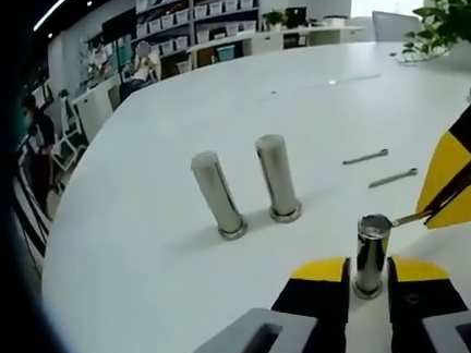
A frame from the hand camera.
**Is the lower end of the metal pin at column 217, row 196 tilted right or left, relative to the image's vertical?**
right

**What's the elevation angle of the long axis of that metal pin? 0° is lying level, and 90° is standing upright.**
88 degrees

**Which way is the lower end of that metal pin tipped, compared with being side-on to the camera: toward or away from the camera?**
away from the camera

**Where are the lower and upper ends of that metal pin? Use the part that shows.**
column 237, row 238 and column 202, row 152

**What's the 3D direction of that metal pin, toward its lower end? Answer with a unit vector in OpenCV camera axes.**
[0.26, 0.80, 0.55]

